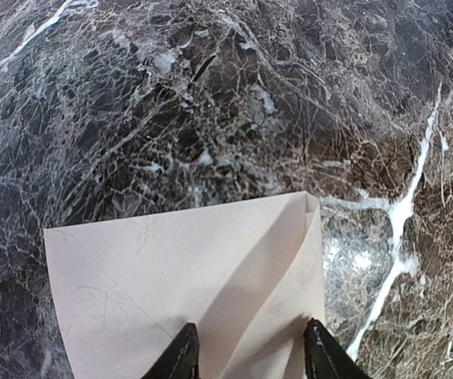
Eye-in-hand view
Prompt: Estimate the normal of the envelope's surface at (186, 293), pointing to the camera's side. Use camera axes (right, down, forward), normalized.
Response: [0.05, -0.17, -0.98]

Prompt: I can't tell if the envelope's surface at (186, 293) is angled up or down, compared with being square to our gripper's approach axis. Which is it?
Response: up

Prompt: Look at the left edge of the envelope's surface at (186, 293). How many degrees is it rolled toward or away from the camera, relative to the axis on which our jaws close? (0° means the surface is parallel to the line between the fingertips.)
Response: 8 degrees toward

